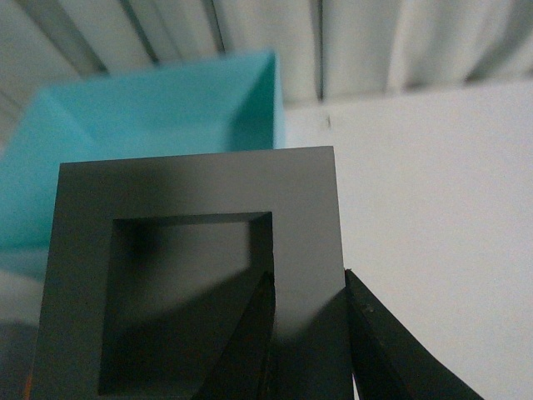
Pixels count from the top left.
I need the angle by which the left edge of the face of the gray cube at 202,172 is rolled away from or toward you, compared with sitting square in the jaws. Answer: 5 degrees away from me
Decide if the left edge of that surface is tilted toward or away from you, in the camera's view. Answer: Away from me
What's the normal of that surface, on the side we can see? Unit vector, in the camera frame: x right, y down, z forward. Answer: x=-0.08, y=-0.24, z=-0.97
